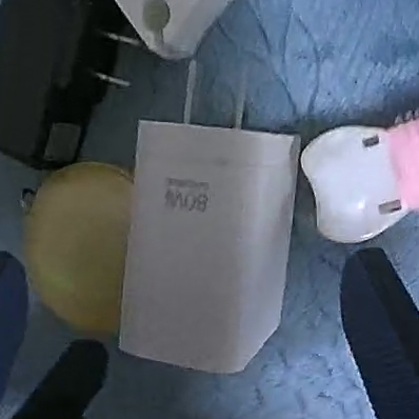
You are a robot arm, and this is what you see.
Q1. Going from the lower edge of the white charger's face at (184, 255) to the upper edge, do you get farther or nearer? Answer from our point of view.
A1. nearer

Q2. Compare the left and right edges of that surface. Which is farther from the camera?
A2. left

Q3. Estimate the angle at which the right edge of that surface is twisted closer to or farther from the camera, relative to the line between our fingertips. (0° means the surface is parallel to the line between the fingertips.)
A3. 19 deg closer

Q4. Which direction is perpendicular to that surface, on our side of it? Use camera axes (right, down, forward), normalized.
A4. (-0.29, 0.09, -0.95)

